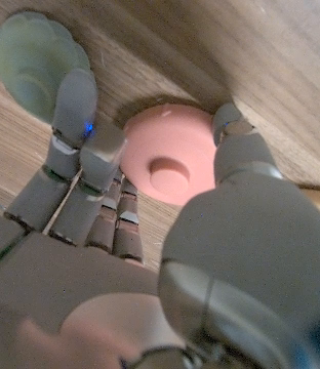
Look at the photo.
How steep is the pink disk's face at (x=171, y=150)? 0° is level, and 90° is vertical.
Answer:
14 degrees.
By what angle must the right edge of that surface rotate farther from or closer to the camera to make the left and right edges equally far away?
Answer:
Turn it 11 degrees farther from the camera.
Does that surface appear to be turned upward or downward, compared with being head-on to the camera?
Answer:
Down.
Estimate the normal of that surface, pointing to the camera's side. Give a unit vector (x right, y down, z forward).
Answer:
(-0.21, 0.60, -0.77)
